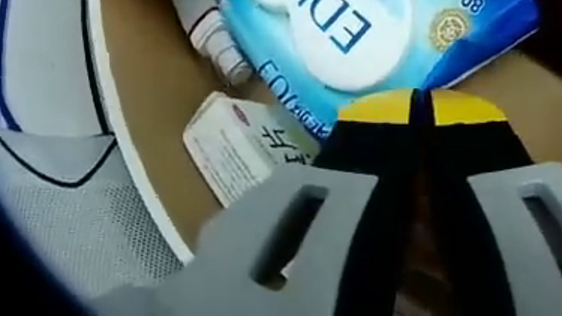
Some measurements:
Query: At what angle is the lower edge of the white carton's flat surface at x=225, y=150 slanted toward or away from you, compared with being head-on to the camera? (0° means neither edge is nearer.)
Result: 1 degree away
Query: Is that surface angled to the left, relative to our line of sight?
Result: yes
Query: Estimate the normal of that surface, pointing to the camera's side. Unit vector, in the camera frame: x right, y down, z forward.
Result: (-0.52, 0.05, -0.85)
